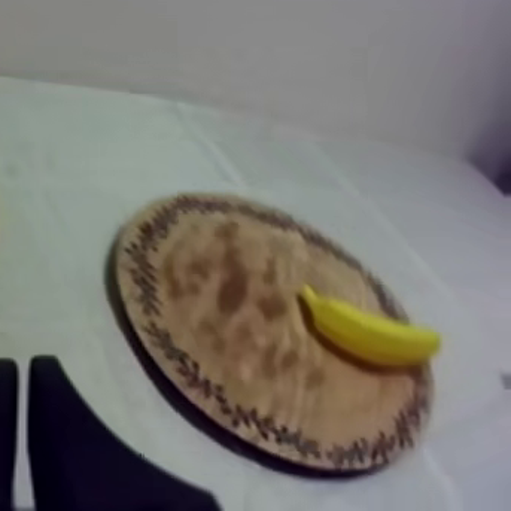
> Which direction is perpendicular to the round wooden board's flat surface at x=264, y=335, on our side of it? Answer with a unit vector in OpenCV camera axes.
x=0.39, y=-0.75, z=-0.53
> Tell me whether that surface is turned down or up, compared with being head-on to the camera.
up
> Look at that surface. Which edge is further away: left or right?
right
